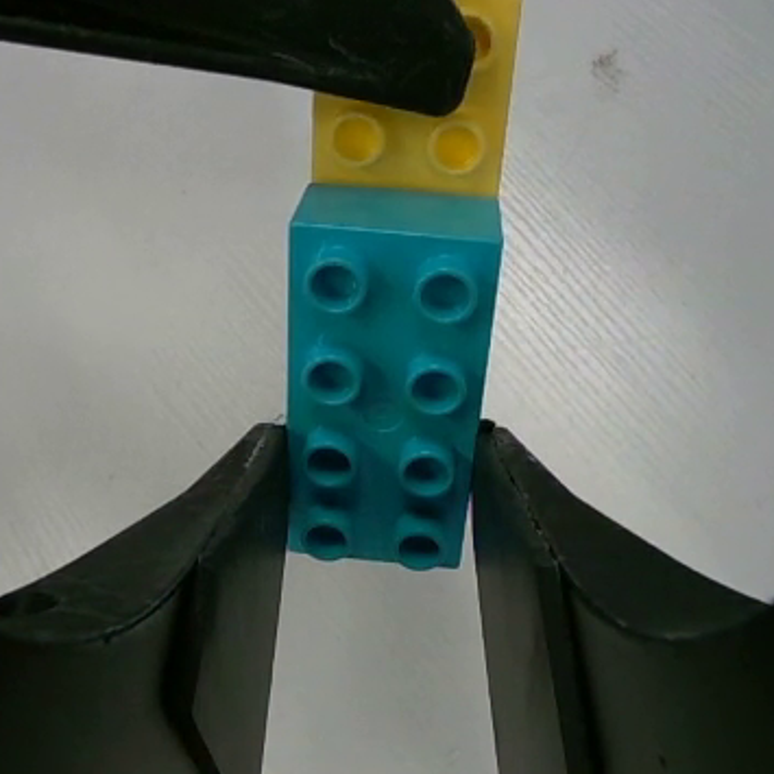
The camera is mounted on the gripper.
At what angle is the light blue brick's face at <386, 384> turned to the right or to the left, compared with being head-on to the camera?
4 degrees left
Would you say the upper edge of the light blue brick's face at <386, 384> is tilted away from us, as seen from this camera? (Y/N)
N
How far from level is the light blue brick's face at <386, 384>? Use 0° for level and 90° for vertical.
39 degrees
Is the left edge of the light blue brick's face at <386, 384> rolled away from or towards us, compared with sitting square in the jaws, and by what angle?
3 degrees away
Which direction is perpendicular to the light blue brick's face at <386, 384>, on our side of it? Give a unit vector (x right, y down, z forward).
[-0.07, 0.43, -0.90]
